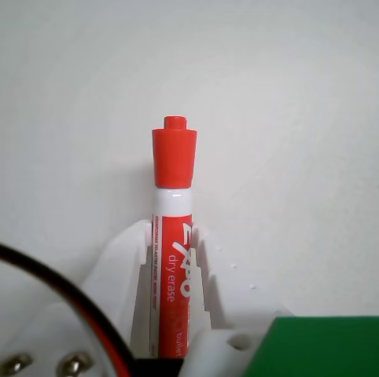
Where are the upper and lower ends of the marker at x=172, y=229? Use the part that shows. x=174, y=116 and x=170, y=357
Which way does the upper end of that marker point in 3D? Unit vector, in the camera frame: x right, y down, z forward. x=0.02, y=-1.00, z=-0.09
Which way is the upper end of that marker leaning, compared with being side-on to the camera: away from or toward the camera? toward
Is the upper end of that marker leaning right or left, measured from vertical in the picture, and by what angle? right by 1°
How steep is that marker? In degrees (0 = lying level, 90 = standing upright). 7°
